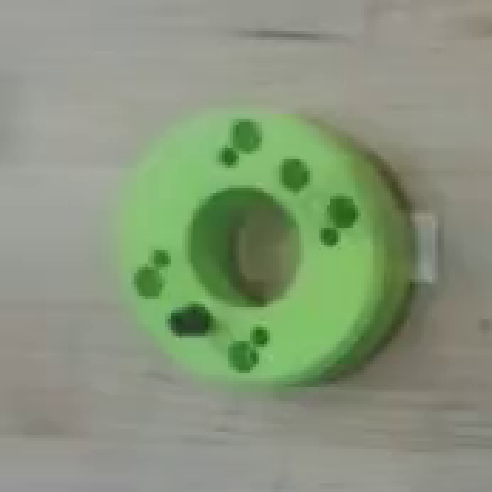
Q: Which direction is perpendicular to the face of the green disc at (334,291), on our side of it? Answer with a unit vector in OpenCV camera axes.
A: (-0.58, -0.11, -0.81)
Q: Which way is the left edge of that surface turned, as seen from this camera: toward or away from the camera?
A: Away.
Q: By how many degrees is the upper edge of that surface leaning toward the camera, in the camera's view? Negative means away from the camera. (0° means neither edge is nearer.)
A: -5
